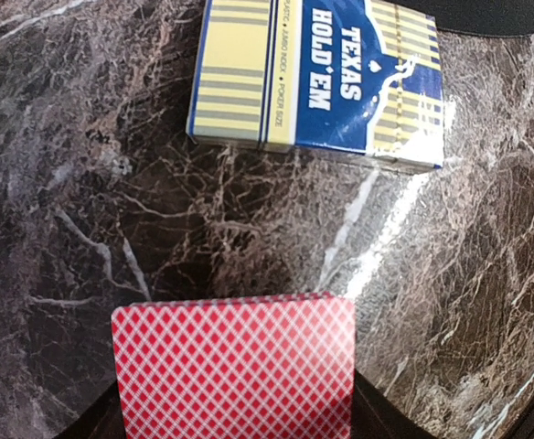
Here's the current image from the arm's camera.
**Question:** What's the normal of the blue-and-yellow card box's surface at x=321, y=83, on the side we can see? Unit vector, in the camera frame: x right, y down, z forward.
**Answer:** x=0.09, y=0.05, z=-1.00

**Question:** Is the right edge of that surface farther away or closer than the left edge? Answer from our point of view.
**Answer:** Farther away.

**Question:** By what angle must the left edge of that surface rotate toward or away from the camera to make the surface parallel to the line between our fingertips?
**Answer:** 0 deg.

